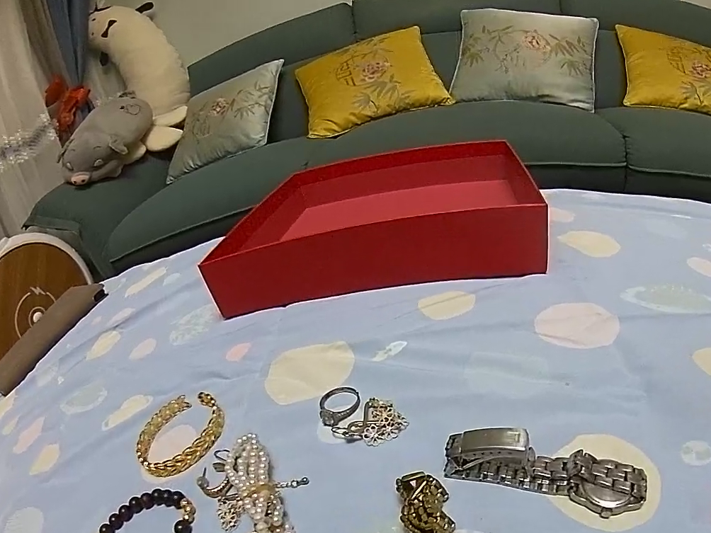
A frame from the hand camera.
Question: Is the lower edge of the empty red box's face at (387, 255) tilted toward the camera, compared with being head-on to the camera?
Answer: nope

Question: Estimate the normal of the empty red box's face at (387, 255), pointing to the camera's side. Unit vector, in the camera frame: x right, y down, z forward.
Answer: [-0.15, 0.47, -0.87]

